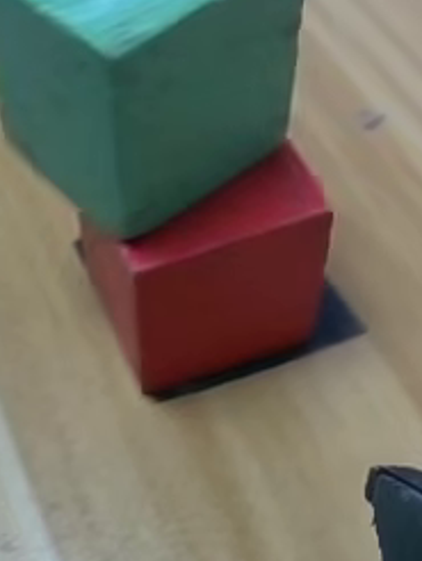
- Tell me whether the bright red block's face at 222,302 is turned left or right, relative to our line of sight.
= Right
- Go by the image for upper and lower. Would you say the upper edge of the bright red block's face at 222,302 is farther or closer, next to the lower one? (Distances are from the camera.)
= Closer
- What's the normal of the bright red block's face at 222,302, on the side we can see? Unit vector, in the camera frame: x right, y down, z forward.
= (0.38, 0.65, -0.66)
